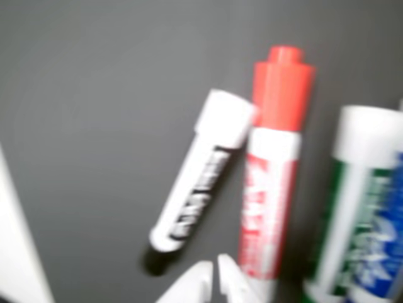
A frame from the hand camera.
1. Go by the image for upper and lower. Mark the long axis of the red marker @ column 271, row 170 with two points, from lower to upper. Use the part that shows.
column 254, row 298 and column 289, row 46
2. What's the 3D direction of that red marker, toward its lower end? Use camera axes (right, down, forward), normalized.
x=-0.04, y=0.96, z=0.26
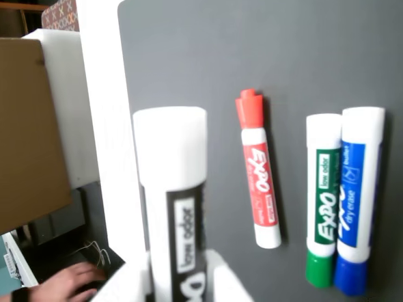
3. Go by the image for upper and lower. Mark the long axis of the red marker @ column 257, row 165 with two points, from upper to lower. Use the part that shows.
column 246, row 89 and column 270, row 248
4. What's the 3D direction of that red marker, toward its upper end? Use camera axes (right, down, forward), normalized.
x=-0.16, y=-0.98, z=-0.12
